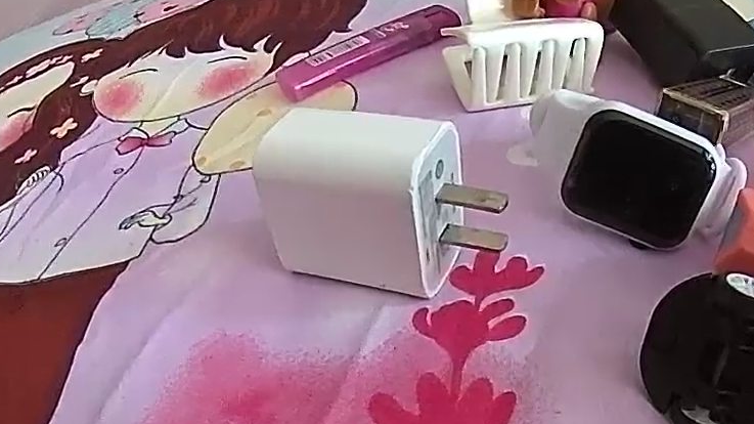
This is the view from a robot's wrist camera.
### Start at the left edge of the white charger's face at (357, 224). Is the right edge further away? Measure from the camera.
No.

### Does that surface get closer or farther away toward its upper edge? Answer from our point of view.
Closer.

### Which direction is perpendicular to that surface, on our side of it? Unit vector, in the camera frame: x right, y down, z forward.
(-0.43, 0.57, -0.70)

